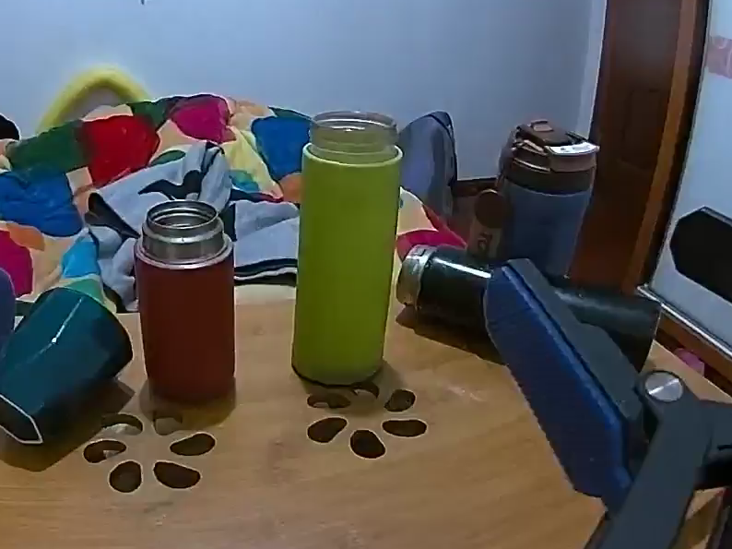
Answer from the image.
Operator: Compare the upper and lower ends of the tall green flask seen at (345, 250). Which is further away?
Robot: Lower
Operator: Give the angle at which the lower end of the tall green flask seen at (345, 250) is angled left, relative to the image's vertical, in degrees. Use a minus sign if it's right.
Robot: 4
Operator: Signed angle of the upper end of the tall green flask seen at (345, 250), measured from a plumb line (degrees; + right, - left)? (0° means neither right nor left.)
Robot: 0
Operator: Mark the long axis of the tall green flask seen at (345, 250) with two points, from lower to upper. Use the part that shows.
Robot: (333, 386) and (353, 113)
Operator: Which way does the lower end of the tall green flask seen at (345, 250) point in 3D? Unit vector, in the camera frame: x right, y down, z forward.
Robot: x=-0.07, y=0.88, z=0.47
